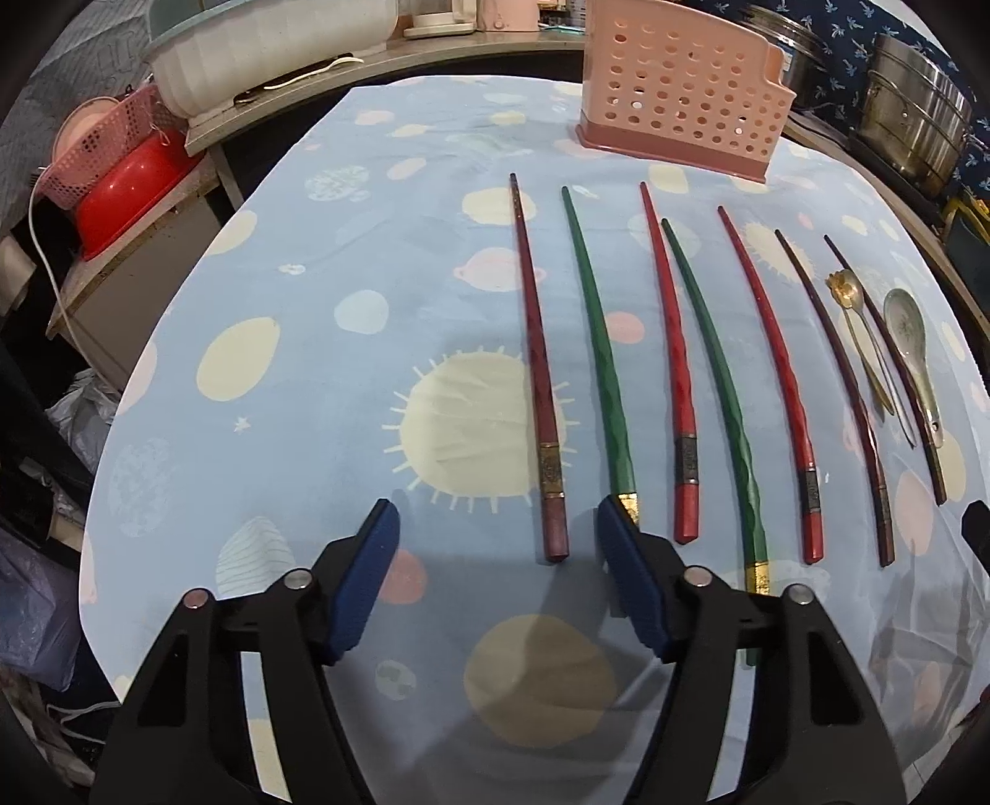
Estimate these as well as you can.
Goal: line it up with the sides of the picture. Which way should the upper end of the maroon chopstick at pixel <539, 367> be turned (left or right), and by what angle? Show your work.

Ends: upper <512, 173>; lower <556, 563>
Result: Turn it right by 6°.

